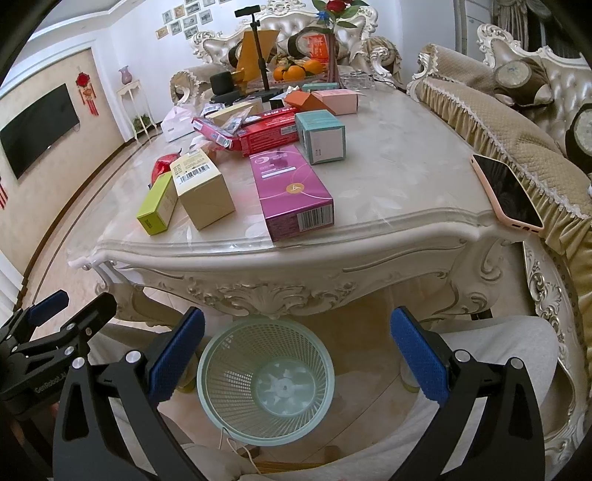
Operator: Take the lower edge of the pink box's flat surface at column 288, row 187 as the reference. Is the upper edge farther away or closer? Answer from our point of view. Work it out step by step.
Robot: Normal (right, down, forward): x=-0.15, y=-0.65, z=-0.74
Result: farther away
